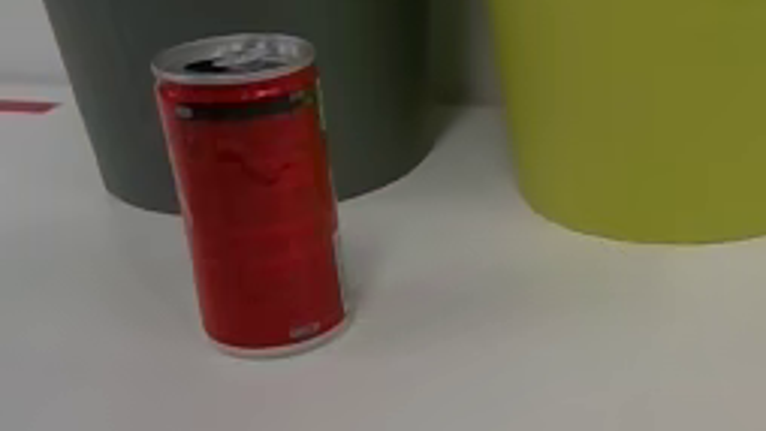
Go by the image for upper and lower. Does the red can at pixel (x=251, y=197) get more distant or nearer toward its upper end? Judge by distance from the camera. nearer
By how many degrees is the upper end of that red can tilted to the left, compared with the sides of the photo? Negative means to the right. 12
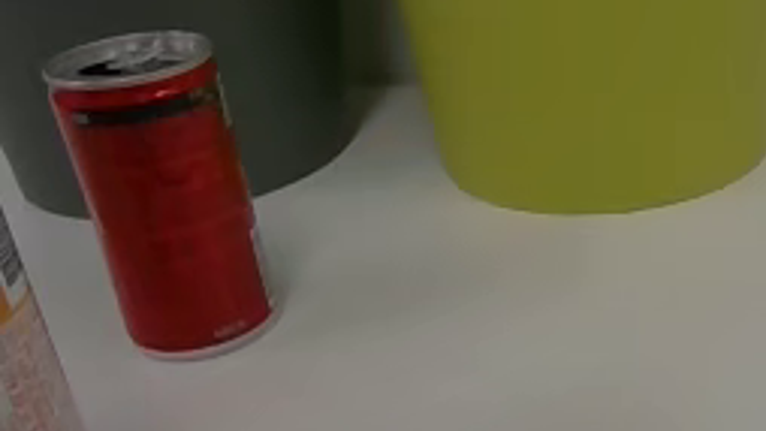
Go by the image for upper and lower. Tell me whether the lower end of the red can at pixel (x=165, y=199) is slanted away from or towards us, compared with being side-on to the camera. away
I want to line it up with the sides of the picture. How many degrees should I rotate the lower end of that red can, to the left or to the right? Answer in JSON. {"turn": "left", "degrees": 20}
